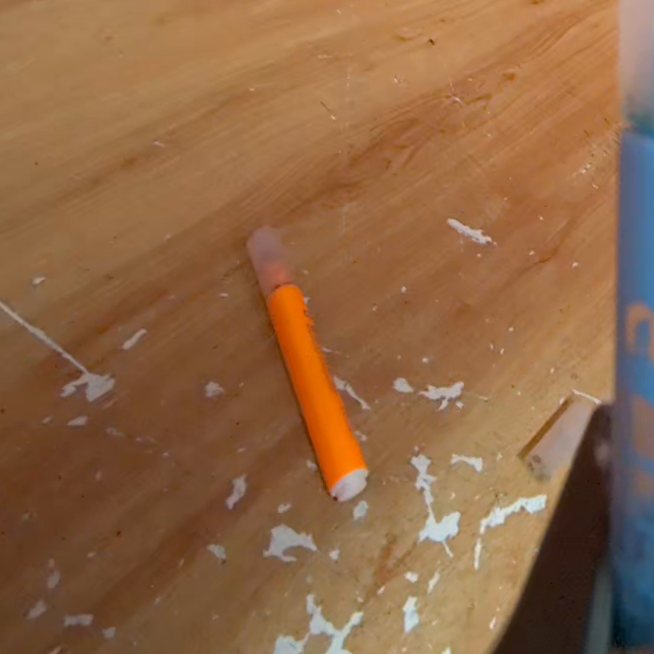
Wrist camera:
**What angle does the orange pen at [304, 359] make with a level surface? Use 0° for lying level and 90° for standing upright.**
1 deg

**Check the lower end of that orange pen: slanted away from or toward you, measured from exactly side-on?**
toward

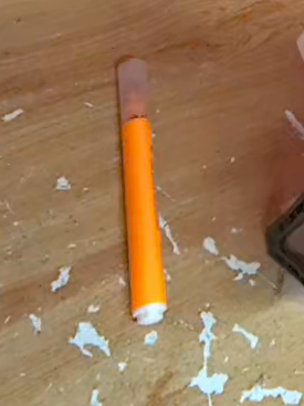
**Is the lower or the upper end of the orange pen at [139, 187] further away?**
upper

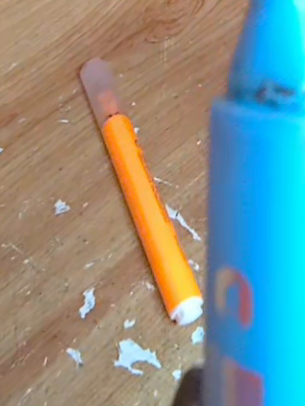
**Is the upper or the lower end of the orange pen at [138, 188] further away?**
upper

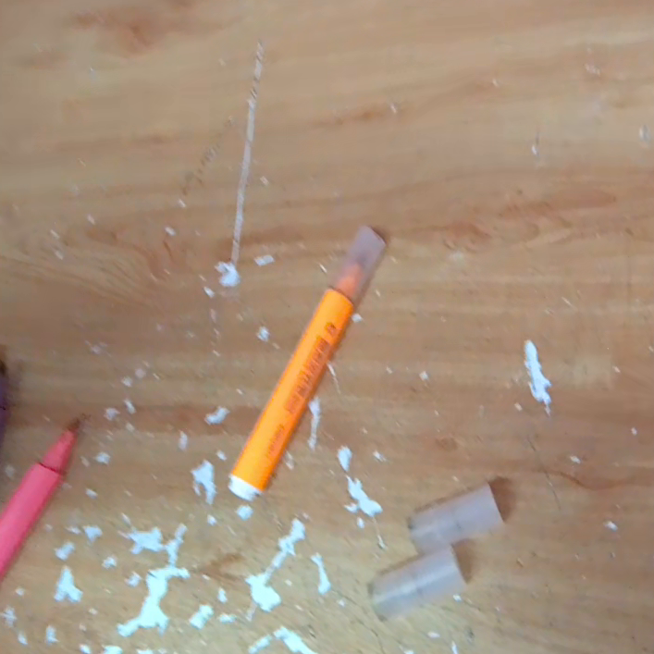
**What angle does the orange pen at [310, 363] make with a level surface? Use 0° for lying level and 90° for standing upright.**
2 deg

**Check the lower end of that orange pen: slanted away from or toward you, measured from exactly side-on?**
toward

